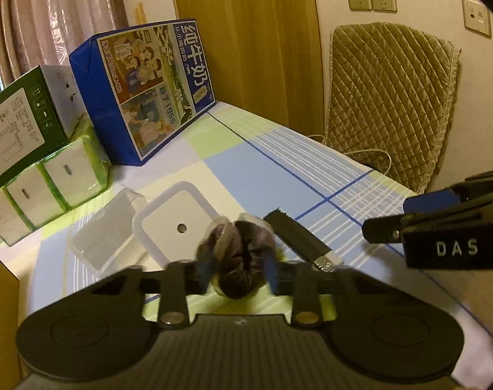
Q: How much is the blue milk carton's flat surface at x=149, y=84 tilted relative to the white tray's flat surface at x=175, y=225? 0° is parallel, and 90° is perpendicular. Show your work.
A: Normal (right, down, forward): [0.92, 0.11, -0.38]
Other normal: [0.39, -0.33, -0.86]
Result: 50 deg.
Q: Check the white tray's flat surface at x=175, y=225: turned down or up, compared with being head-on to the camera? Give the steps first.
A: Normal (right, down, forward): [0.39, -0.33, -0.86]
Result: Up.
